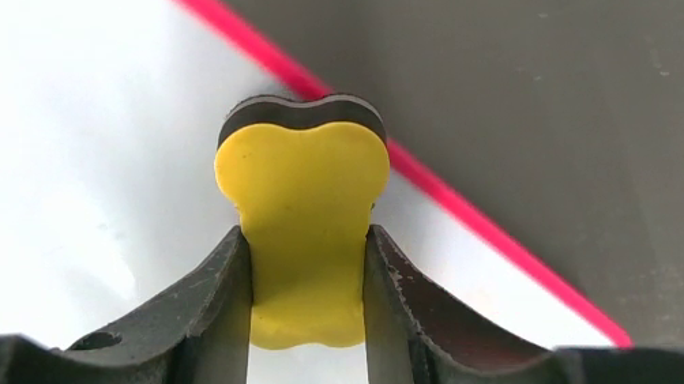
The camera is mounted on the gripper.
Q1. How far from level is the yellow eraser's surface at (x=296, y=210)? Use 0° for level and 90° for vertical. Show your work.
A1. Normal (right, down, forward): [0.11, 0.51, -0.85]
Up: [-0.26, 0.03, -0.96]
Result: 36°.

